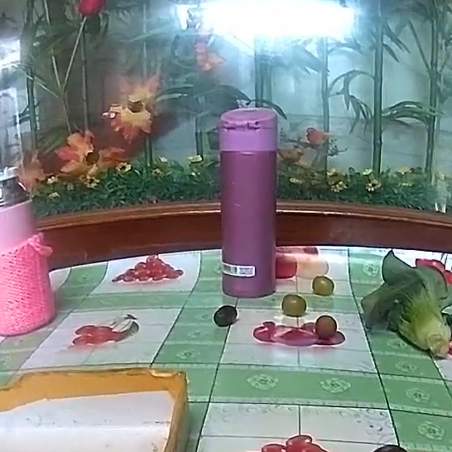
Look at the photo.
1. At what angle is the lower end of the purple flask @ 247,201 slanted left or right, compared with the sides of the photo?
Left by 1 deg
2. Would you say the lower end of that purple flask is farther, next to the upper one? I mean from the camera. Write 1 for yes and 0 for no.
1
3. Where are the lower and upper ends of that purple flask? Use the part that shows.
245,296 and 250,107
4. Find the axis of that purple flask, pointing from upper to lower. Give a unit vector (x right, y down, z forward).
x=0.00, y=0.98, z=0.21
